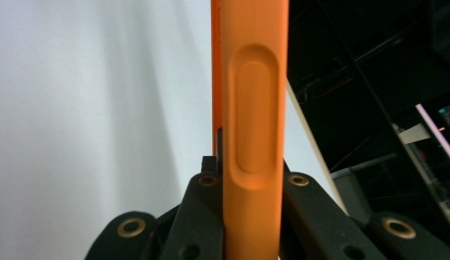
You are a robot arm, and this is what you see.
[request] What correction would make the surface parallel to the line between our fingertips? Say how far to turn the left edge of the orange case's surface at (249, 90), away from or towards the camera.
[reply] Turn it towards the camera by 4 degrees.
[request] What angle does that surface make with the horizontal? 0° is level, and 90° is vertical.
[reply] 66 degrees.
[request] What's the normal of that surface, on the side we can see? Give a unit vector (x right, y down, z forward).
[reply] x=-0.04, y=0.24, z=-0.97
